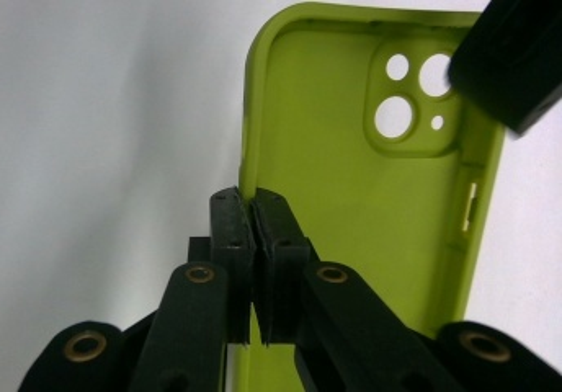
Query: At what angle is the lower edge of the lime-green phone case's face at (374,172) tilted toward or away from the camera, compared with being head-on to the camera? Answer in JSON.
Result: {"direction": "away", "degrees": 11}
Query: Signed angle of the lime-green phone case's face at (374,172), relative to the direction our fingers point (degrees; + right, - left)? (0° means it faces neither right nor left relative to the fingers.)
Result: -5
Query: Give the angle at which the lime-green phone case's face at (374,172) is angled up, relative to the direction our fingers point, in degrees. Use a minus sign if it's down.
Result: 4
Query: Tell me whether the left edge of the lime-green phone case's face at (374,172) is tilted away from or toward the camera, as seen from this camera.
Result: Toward
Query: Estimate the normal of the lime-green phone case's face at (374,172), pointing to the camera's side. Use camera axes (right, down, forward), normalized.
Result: (0.10, 0.24, -0.97)
